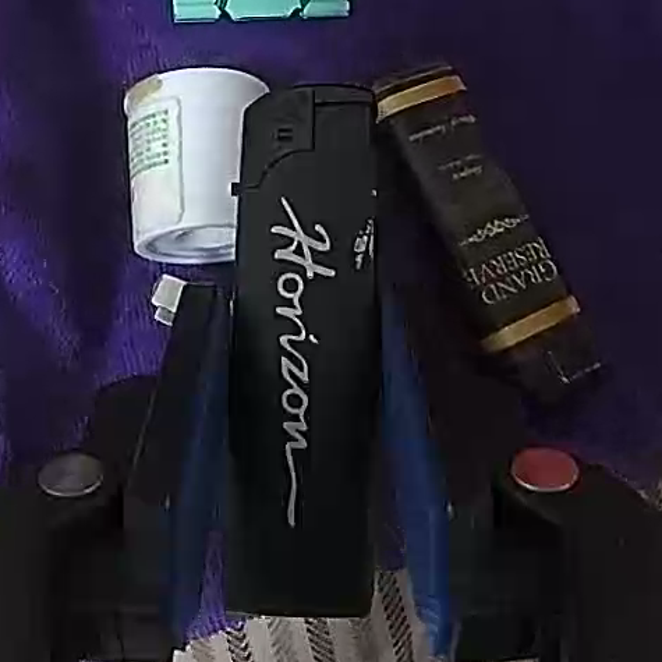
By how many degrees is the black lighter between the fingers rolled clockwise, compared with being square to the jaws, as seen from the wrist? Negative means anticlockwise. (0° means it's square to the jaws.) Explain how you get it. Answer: Ends: upper [303, 87]; lower [298, 616]
Axis, lower to upper (right, down, forward): (0.00, -0.99, 0.11)
Fingers: (-0.04, -0.52, 0.85)
Result: 1
